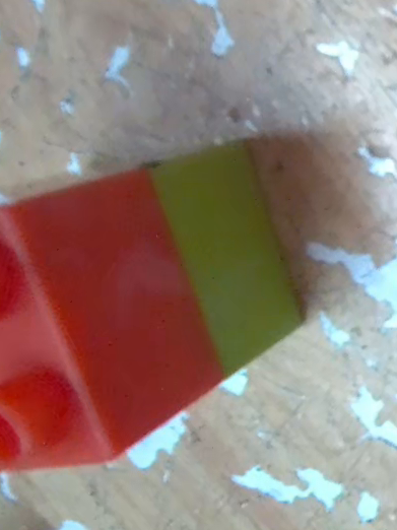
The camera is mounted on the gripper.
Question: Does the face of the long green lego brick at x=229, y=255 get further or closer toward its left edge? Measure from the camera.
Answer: closer

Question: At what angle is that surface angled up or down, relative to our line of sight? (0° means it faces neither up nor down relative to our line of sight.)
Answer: 9° up

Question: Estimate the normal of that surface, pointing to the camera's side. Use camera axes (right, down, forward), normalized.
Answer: x=0.72, y=-0.11, z=-0.69

